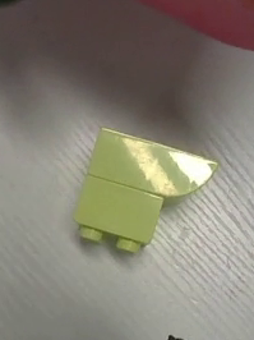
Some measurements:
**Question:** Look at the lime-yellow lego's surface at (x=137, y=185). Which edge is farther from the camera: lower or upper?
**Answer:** Upper

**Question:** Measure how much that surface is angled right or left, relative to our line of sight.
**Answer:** Right by 2°

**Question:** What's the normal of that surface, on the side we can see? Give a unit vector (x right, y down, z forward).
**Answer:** x=0.01, y=-0.18, z=-0.98

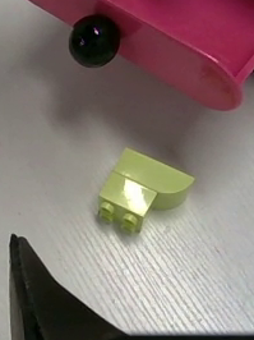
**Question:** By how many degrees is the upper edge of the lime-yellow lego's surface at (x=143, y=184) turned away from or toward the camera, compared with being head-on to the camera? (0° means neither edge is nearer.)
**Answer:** Away by 23°

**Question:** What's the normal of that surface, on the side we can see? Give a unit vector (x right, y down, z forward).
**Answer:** x=0.05, y=-0.41, z=-0.91

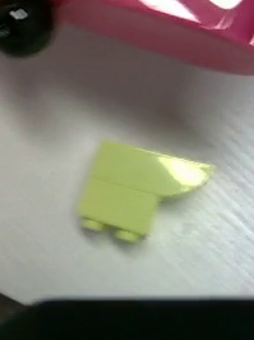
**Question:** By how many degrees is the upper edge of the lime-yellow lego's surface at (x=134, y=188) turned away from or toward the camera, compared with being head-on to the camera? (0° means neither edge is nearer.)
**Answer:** Away by 8°

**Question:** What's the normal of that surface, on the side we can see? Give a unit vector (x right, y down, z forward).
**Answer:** x=-0.03, y=-0.16, z=-0.99

